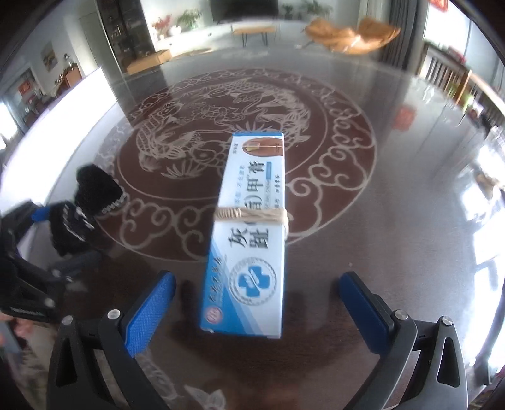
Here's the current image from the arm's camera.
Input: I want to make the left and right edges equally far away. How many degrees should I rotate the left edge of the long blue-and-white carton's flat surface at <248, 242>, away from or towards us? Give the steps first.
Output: Normal (right, down, forward): (-0.09, -0.52, -0.85)
Result: turn it 7 deg towards us
